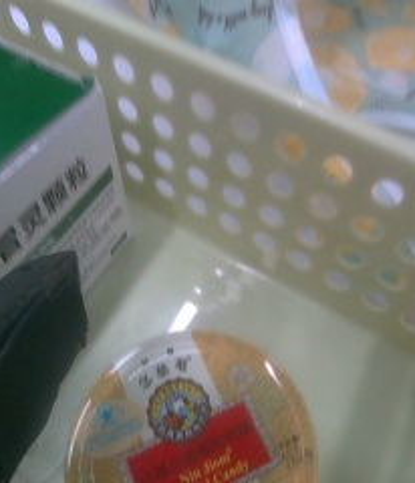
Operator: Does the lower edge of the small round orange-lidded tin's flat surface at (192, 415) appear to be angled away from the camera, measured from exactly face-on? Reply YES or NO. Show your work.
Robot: Normal (right, down, forward): (0.04, -0.50, -0.86)
Result: NO
